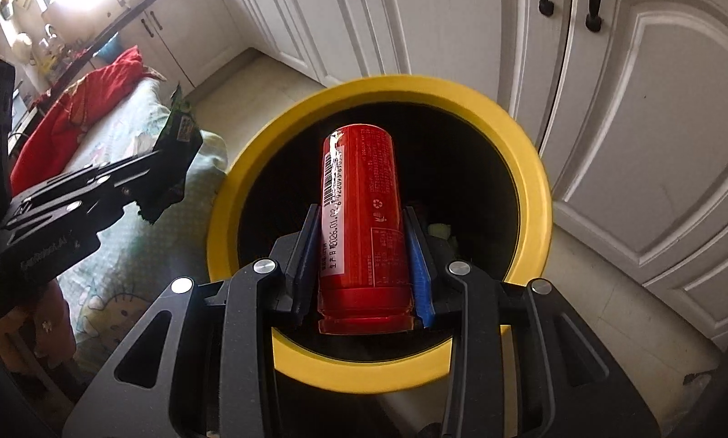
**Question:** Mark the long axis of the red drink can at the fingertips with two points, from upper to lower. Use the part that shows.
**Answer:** (354,124) and (371,334)

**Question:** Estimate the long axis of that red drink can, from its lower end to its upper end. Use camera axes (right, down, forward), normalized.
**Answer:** [-0.08, -0.92, 0.38]

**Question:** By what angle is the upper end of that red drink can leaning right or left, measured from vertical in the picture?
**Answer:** 5 deg left.

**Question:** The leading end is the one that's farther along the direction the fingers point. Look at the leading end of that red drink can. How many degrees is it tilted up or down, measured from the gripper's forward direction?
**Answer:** 38 deg up.

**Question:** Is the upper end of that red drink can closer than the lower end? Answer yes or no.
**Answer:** No.

